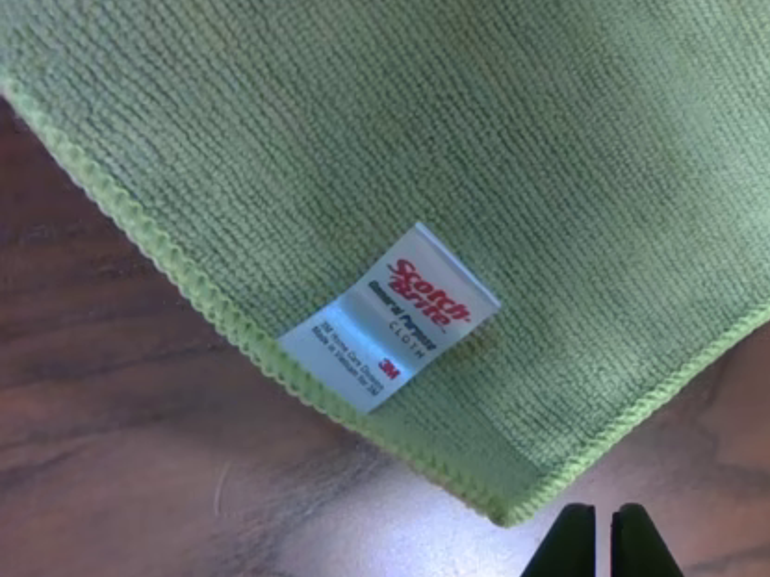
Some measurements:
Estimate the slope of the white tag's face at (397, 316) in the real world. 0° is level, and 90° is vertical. 1 degree
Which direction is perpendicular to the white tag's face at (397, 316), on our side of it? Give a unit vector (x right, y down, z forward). (-0.08, 0.09, -0.99)
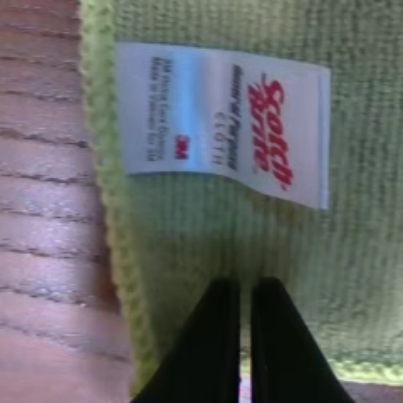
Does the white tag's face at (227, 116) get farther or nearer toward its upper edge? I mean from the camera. nearer
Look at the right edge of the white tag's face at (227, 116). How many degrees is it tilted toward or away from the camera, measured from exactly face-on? toward by 1 degree
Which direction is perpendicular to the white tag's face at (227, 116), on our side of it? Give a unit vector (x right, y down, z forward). (-0.05, 0.33, -0.94)
